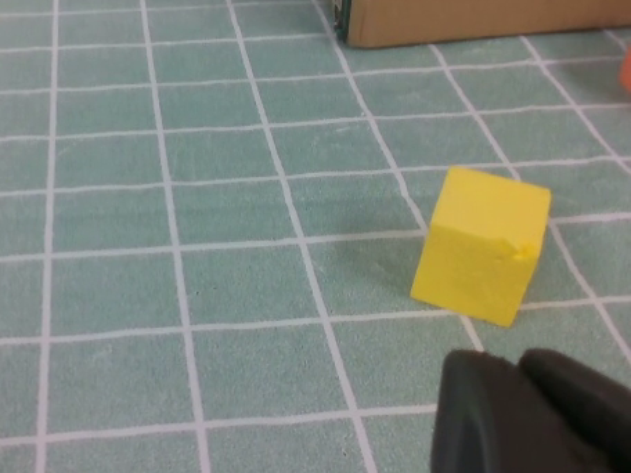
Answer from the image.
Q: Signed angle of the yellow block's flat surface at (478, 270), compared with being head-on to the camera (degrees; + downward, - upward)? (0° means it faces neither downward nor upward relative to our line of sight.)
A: 38
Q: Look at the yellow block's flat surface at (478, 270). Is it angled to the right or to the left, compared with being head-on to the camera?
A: To the left
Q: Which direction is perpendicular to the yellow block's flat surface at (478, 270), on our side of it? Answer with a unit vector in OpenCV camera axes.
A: (-0.30, 0.57, -0.76)
